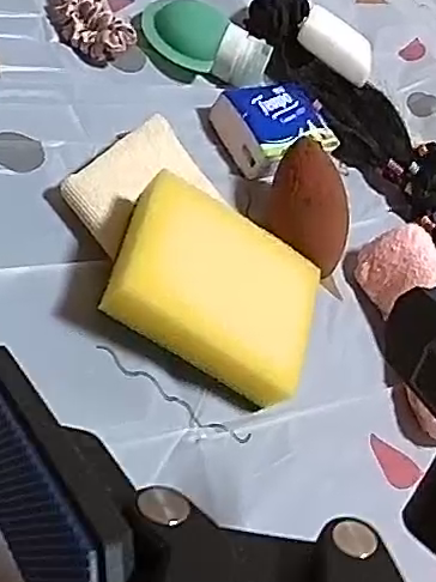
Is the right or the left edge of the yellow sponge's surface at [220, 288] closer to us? the left edge
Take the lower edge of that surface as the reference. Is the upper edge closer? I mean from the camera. no
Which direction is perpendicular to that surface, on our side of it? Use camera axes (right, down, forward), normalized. x=0.52, y=-0.33, z=-0.79
